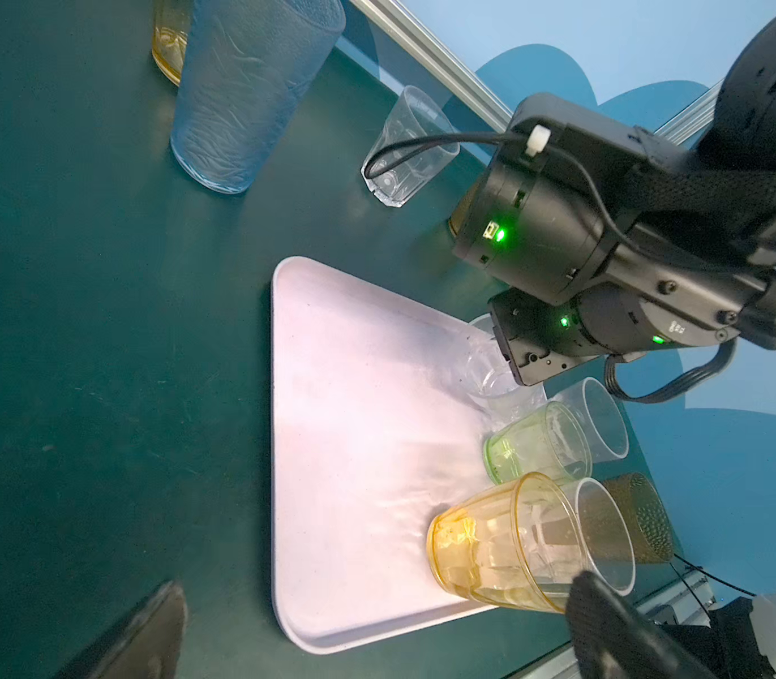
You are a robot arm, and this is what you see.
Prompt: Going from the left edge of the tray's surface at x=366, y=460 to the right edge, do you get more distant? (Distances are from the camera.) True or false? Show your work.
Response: Normal (right, down, forward): x=0.63, y=-0.43, z=-0.65
Result: true

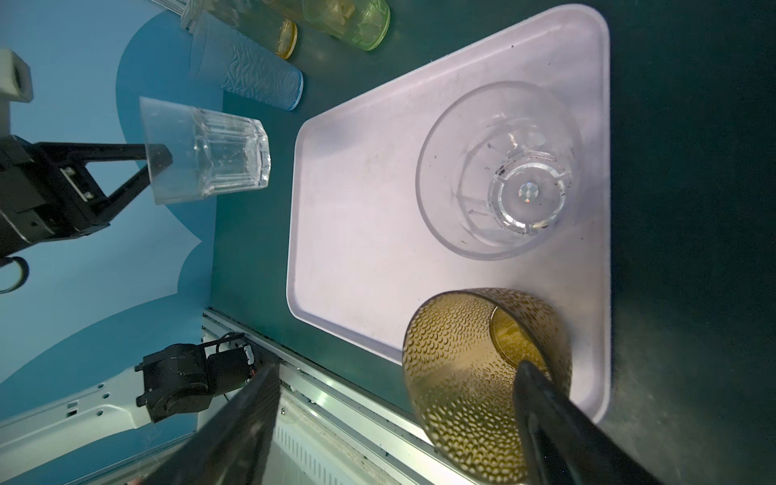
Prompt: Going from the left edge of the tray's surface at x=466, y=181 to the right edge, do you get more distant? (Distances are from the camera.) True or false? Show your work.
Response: Normal (right, down, forward): x=-0.67, y=-0.02, z=-0.74
Result: false

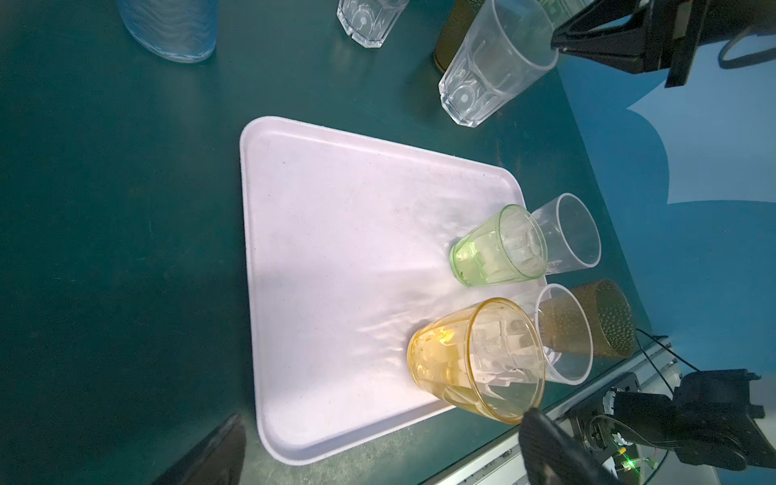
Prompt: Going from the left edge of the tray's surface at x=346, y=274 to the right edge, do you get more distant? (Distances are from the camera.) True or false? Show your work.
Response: Normal (right, down, forward): x=0.49, y=-0.32, z=-0.81
Result: true

